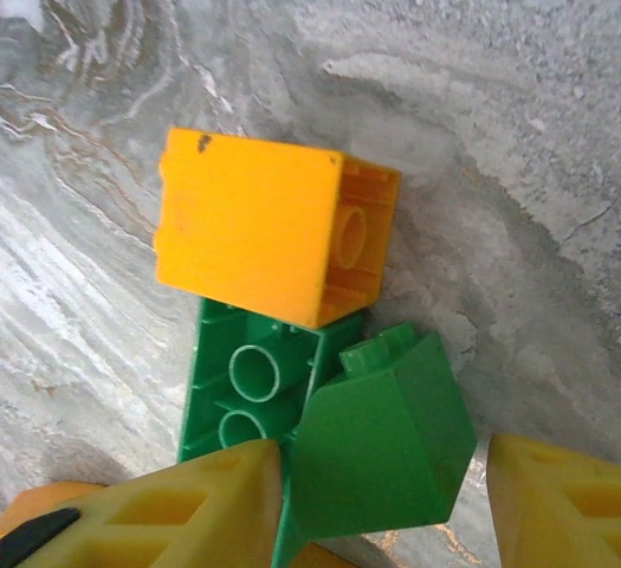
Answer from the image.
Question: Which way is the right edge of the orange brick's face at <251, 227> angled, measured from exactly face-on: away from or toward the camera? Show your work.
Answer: Normal (right, down, forward): (-0.48, 0.12, -0.87)
Result: toward

